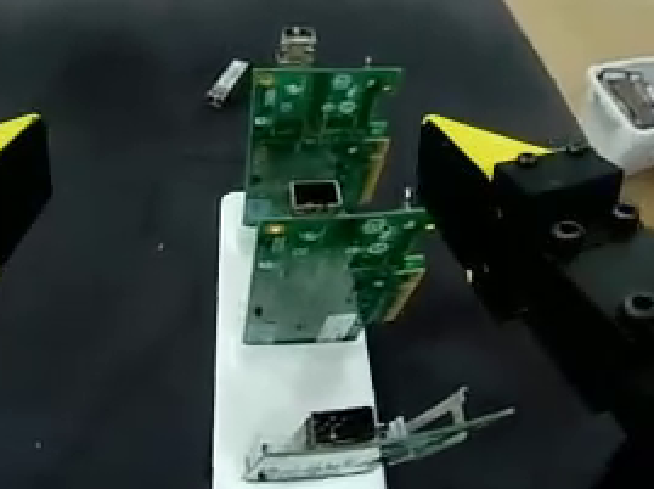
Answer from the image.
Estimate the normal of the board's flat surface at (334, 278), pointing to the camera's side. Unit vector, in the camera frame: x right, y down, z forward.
(0.13, 0.84, -0.52)
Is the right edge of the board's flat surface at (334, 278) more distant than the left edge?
yes
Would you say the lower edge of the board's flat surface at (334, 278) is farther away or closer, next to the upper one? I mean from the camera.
farther away
